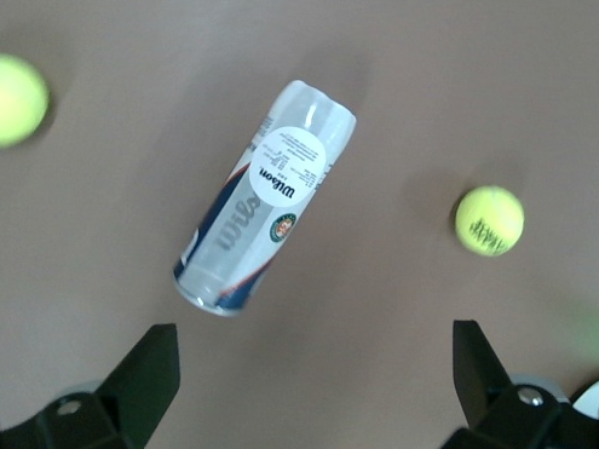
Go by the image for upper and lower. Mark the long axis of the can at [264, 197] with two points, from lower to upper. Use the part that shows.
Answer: [201, 309] and [324, 93]
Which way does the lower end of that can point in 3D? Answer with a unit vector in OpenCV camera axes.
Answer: [-0.49, 0.85, 0.19]
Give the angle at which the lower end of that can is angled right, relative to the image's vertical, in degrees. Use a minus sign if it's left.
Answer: -30
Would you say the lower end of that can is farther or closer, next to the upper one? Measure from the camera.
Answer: Farther.
